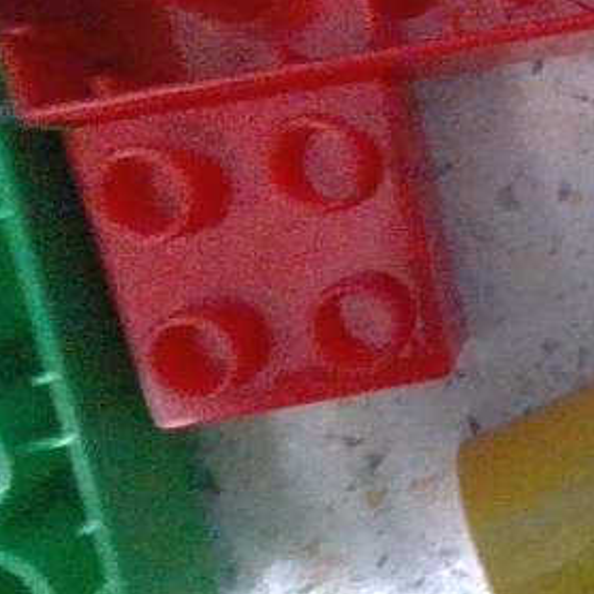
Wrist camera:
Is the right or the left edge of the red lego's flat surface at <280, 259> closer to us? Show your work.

Normal (right, down, forward): (-0.26, 0.18, -0.95)
Result: The right edge

